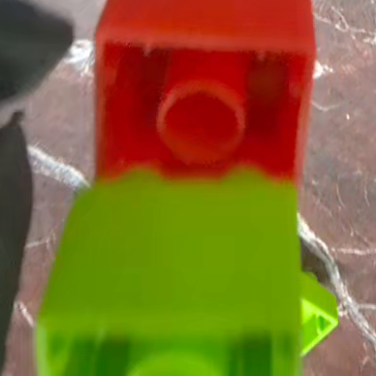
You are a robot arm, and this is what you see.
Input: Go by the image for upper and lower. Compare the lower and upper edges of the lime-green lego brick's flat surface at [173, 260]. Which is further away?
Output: upper
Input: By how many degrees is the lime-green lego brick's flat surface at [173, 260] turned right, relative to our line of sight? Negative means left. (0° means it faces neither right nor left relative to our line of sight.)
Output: -3
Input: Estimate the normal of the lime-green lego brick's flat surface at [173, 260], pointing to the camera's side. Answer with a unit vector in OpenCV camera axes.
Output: (-0.04, -0.62, -0.79)
